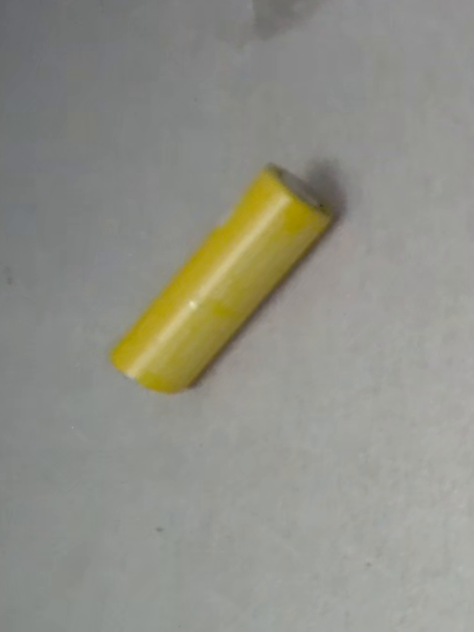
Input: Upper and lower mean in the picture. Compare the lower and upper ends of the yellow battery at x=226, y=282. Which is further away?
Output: Lower.
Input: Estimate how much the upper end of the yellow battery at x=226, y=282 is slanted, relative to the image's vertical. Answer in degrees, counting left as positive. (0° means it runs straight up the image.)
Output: -40
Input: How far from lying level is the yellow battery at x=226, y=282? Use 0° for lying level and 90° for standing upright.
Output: 0 deg.
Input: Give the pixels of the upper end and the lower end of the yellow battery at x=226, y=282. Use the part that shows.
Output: x=307, y=187 and x=141, y=384
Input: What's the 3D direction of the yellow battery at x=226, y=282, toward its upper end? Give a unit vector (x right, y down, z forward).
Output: (0.54, -0.74, -0.40)
